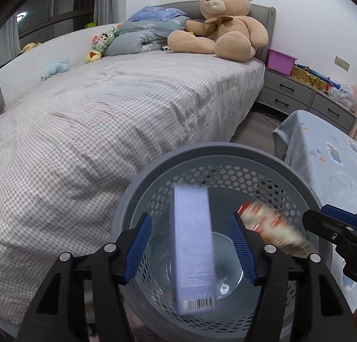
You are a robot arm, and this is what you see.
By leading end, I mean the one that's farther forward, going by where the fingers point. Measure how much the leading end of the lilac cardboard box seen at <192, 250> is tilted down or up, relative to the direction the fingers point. 42 degrees up
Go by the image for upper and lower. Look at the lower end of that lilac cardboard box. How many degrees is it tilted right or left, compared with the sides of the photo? 2 degrees right
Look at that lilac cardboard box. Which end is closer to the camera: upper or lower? lower
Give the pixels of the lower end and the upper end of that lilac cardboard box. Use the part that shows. <194, 315> and <191, 183>
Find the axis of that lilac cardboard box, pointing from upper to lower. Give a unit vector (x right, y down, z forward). (-0.02, 0.81, -0.58)
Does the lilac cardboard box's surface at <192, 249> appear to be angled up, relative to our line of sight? yes
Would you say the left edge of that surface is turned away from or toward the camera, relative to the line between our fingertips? toward
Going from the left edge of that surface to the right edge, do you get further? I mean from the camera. yes
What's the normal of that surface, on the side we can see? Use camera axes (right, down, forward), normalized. (0.14, -0.58, -0.81)
